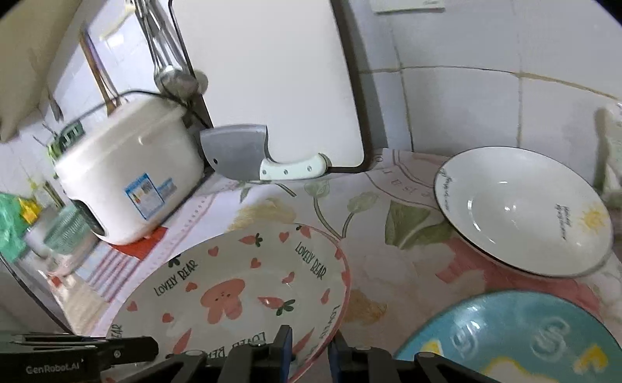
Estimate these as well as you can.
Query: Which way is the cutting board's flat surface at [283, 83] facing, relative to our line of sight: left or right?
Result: Left.
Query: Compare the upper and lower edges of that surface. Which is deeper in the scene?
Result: The lower edge.
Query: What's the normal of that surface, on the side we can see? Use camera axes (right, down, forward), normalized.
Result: (-0.49, 0.47, -0.73)
